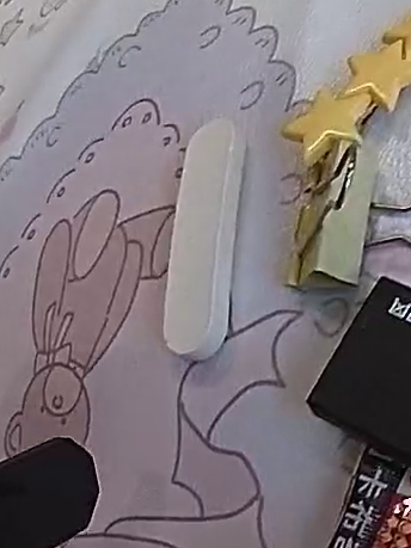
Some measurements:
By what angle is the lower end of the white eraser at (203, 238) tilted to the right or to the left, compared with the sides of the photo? Left by 6°.
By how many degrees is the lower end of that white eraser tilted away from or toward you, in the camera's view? Toward by 24°.
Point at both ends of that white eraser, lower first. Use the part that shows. (194, 358) and (220, 119)
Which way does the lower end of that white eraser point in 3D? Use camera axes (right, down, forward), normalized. (-0.05, 0.93, -0.36)
